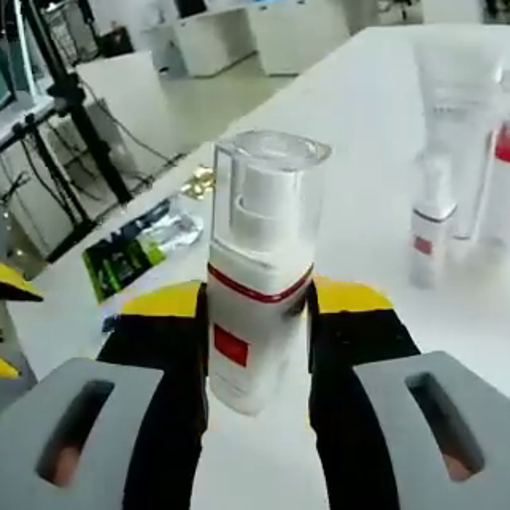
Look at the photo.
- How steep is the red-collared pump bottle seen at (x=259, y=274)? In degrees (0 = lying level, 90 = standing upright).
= 64°
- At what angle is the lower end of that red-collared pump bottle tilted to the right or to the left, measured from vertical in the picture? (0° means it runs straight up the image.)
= 9° left
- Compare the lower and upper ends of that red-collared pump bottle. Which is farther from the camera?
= Lower
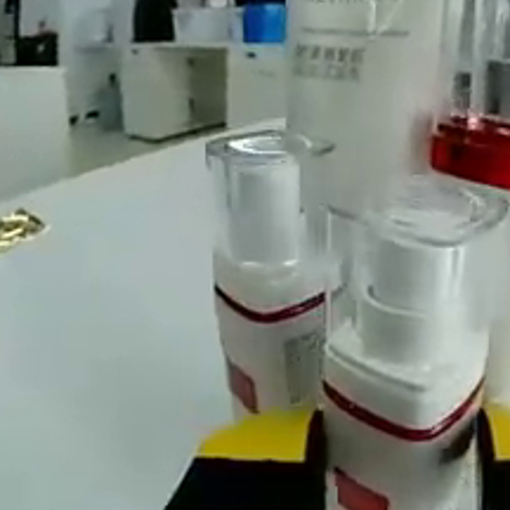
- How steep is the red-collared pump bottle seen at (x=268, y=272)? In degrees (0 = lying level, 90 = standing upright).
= 75°
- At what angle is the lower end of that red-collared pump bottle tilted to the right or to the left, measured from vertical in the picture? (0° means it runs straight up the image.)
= 3° right
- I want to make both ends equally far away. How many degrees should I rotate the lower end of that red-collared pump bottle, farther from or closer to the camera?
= Turn it 14° closer to the camera
